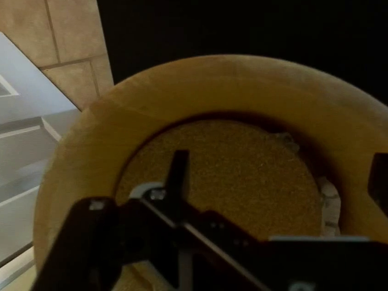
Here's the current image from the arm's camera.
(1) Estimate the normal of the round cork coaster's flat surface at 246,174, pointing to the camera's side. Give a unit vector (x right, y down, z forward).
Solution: (-0.19, 0.22, -0.96)
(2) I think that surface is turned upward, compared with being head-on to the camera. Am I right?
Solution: no
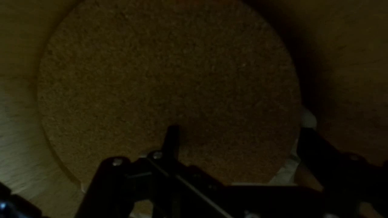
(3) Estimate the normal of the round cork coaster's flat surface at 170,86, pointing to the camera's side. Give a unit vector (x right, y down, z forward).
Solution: (-0.07, 0.32, -0.94)
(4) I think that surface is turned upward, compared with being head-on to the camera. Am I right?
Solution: no
